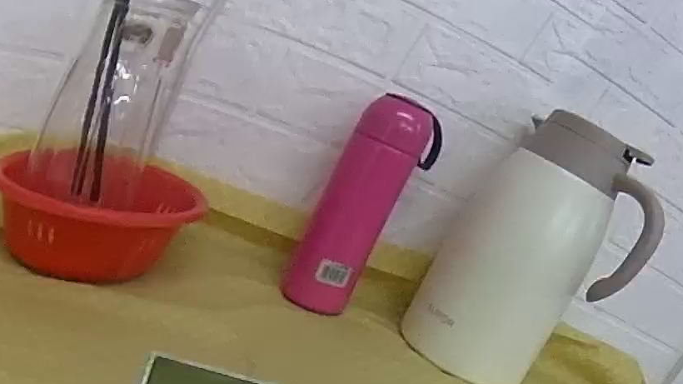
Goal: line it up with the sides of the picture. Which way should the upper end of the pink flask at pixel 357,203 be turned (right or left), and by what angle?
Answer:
Turn it left by 28°
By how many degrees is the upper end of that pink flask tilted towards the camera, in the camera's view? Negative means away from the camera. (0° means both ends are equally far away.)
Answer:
4
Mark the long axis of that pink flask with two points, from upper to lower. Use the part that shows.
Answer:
414,101 and 305,308
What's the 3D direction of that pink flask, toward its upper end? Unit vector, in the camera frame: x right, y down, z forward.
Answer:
(0.43, -0.90, -0.06)
